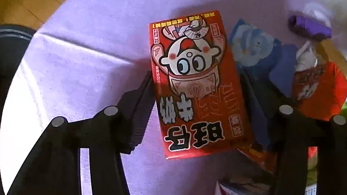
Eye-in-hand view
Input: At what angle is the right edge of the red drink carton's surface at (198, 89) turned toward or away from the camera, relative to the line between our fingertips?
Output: 5° toward
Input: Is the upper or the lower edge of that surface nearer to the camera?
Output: lower
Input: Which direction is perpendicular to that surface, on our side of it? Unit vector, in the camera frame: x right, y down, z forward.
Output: x=-0.19, y=-0.11, z=-0.98
